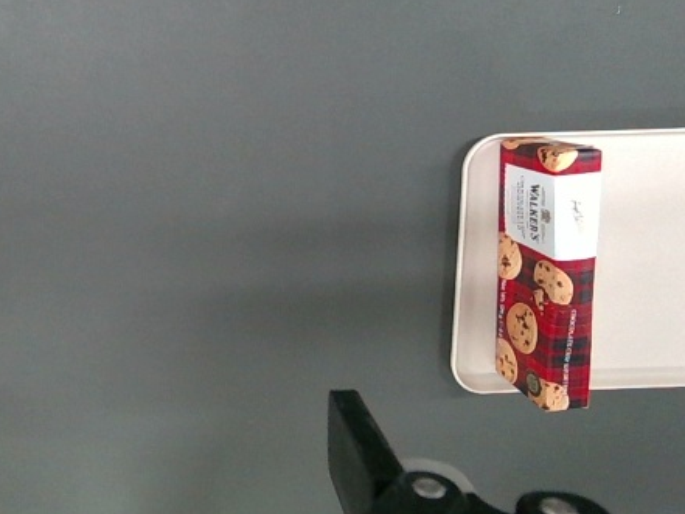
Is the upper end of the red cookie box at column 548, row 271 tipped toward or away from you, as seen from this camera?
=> toward
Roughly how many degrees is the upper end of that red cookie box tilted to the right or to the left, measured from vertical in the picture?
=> right by 3 deg
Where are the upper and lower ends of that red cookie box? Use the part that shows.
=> column 555, row 137 and column 541, row 409
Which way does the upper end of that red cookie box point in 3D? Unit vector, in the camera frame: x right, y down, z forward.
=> [0.01, -0.97, -0.25]
